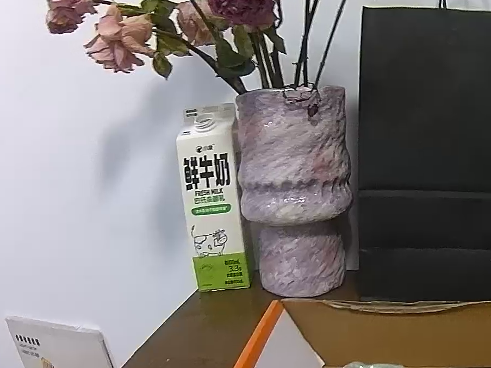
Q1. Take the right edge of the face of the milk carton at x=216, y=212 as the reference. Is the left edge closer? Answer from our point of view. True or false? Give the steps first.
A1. Normal (right, down, forward): [-0.16, 0.16, -0.97]
Result: False

